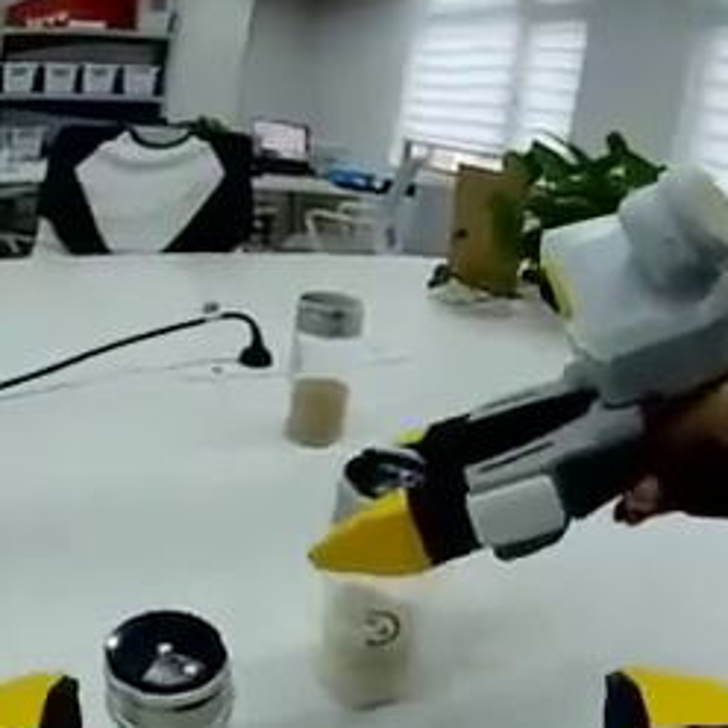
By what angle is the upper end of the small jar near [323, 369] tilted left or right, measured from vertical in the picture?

right by 8 degrees

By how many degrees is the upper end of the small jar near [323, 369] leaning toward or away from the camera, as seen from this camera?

toward the camera by 21 degrees

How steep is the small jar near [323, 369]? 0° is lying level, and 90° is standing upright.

90 degrees

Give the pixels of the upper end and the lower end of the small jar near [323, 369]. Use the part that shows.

[333, 293] and [312, 446]

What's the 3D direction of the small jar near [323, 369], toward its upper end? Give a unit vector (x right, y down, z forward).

x=0.15, y=-0.93, z=-0.33

